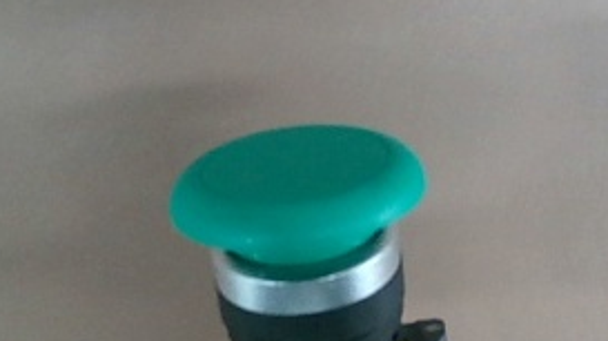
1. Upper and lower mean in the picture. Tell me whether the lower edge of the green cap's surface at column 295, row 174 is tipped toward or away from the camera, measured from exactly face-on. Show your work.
Normal (right, down, forward): [-0.09, -0.87, -0.48]
Result: toward
